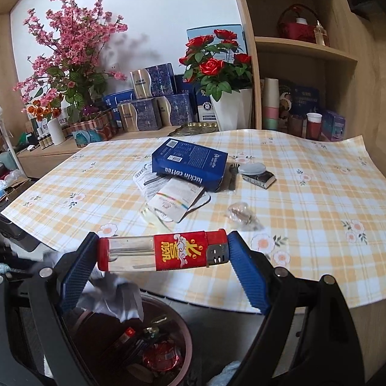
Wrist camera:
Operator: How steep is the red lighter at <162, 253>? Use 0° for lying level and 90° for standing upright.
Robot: 7°
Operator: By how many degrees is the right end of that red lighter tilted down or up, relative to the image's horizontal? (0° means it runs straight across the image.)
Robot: 3° up
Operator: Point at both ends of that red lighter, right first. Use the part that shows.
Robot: <228, 246> and <97, 253>
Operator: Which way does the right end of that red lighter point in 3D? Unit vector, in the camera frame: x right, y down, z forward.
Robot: (0.98, -0.06, 0.16)
